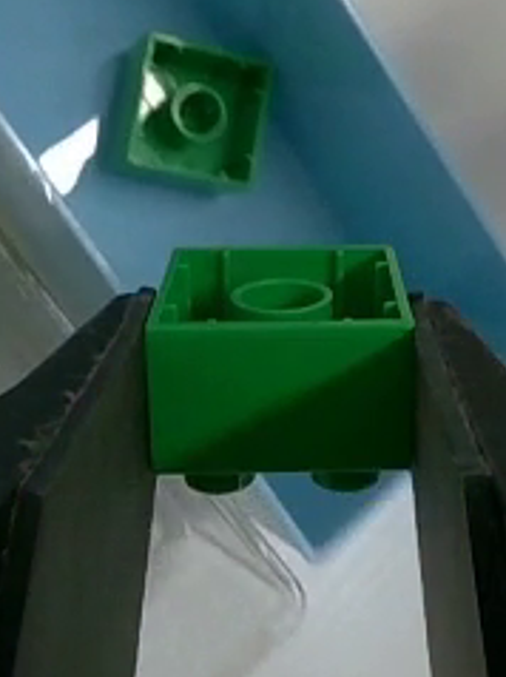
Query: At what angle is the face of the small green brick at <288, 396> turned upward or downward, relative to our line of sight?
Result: 22 degrees down
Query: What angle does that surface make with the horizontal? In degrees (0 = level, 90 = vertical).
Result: 25 degrees
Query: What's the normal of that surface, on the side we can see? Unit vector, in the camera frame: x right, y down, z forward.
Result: (-0.01, 0.33, -0.94)
